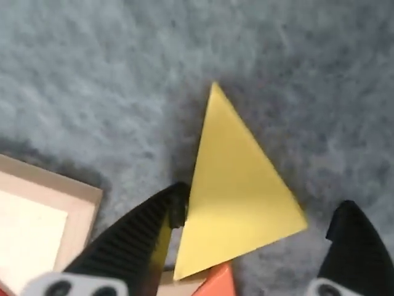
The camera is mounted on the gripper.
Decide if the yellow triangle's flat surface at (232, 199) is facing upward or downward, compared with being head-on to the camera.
Down.
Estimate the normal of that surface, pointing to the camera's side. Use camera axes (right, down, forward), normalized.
x=-0.18, y=0.41, z=-0.89
